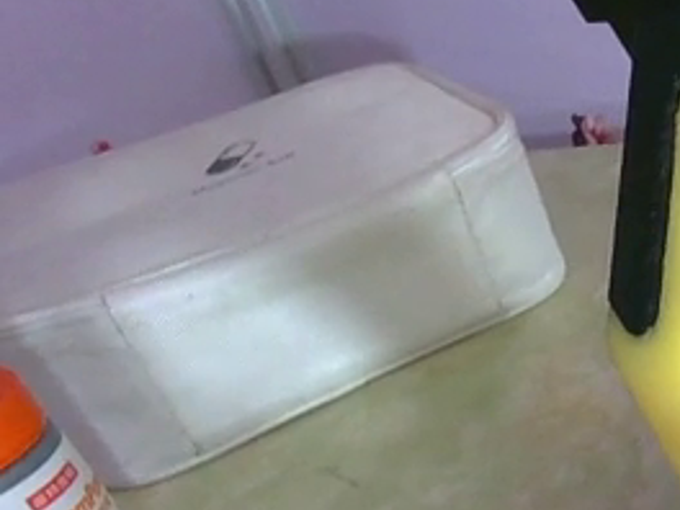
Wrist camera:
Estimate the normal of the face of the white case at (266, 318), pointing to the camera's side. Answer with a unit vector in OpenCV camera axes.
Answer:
x=0.22, y=0.28, z=-0.93
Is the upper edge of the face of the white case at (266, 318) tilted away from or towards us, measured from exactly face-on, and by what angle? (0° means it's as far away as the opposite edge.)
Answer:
20 degrees towards
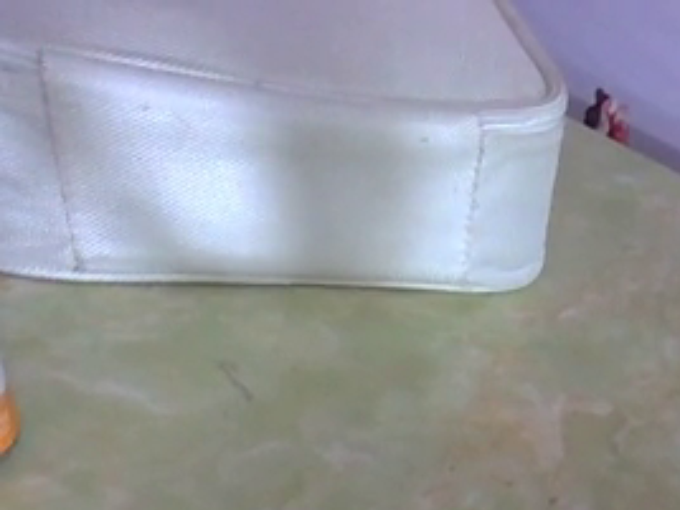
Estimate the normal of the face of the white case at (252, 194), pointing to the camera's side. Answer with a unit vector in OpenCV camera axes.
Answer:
x=0.15, y=0.51, z=-0.85
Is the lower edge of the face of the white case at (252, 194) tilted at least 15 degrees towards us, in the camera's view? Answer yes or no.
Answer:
no
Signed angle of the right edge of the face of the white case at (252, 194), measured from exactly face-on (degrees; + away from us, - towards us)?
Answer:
6
